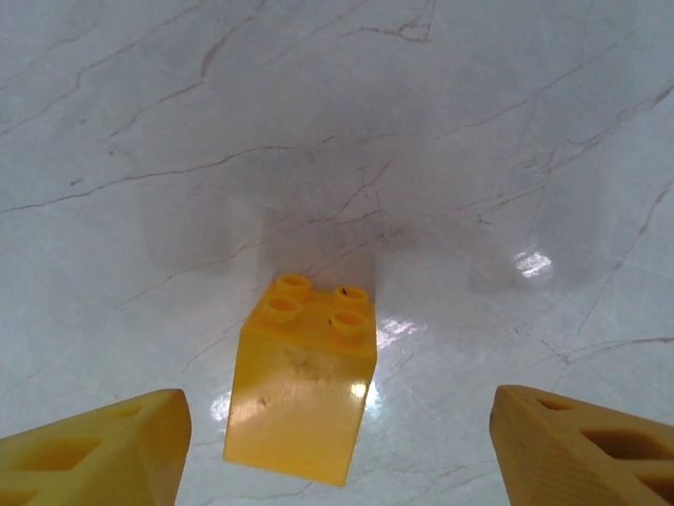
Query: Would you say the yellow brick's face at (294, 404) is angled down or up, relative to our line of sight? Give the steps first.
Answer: Normal (right, down, forward): x=-0.08, y=0.28, z=-0.96
Result: down
